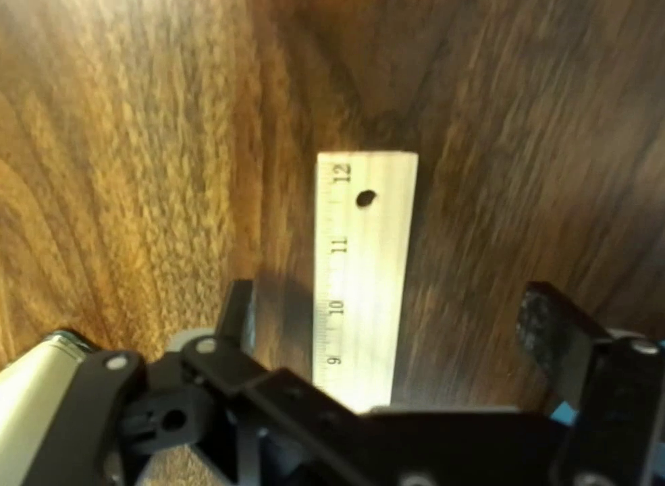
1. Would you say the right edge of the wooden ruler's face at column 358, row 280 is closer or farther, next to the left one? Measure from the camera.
farther
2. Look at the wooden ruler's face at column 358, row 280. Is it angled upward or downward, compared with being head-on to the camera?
downward
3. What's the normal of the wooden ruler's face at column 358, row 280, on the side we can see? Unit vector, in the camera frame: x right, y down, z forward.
[0.09, 0.49, -0.87]
